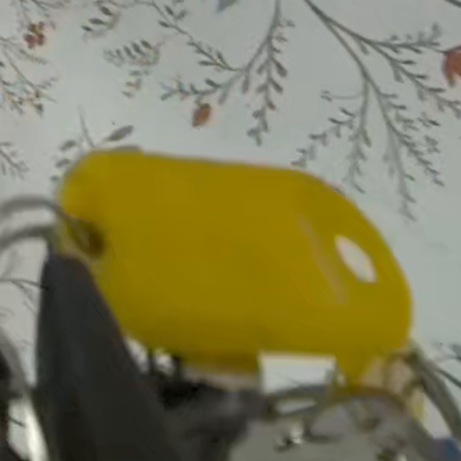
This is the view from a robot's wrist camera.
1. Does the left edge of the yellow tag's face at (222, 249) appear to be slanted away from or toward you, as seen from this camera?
Toward
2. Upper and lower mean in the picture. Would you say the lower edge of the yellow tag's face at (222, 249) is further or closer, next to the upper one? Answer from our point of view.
Closer
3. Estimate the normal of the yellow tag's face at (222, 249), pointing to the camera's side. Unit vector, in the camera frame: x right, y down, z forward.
(0.40, -0.55, -0.74)
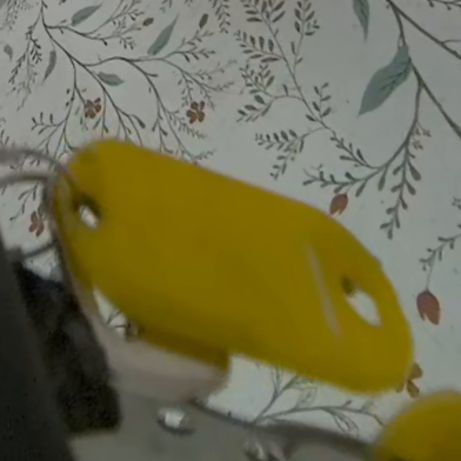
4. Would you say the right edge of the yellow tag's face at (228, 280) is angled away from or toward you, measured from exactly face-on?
Away
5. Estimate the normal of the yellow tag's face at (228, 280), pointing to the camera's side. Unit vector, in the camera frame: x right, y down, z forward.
(0.55, -0.49, -0.68)
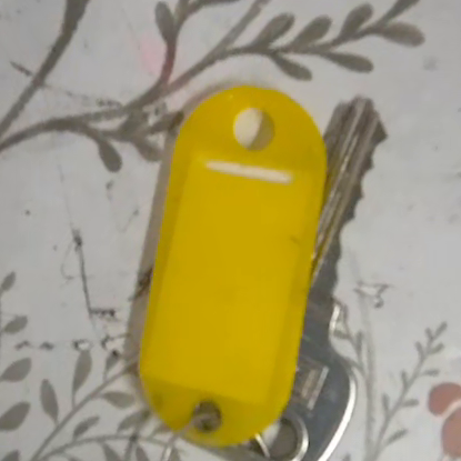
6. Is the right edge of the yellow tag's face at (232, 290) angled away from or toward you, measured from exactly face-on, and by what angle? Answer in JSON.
{"direction": "away", "degrees": 7}
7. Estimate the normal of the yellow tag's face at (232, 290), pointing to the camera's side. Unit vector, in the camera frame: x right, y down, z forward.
(0.12, -0.17, -0.98)
